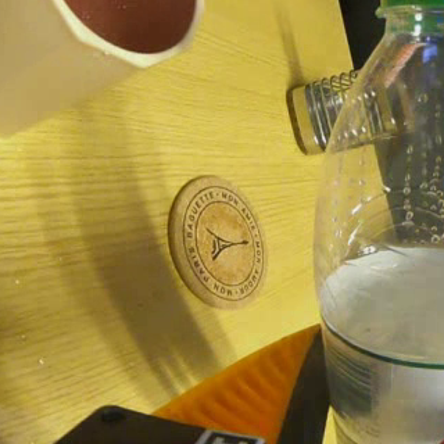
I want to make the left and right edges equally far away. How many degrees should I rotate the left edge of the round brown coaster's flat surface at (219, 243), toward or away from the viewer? turn it 49° away from the viewer
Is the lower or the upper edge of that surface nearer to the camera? the lower edge
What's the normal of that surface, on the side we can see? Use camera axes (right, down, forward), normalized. (0.75, -0.23, -0.62)
